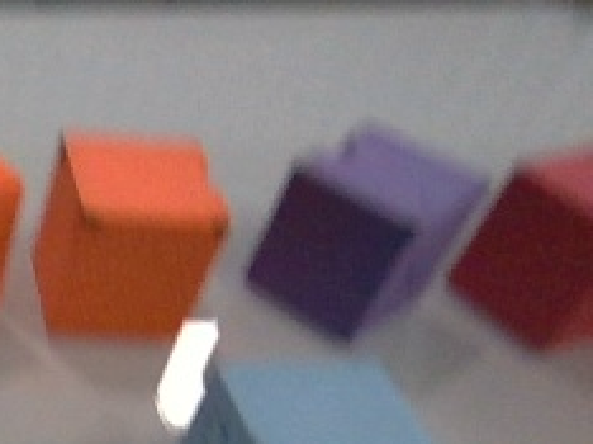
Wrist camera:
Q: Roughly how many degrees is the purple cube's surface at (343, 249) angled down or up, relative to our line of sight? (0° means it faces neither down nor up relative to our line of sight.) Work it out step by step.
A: Normal (right, down, forward): [-0.49, 0.20, -0.85]
Result: down by 14 degrees
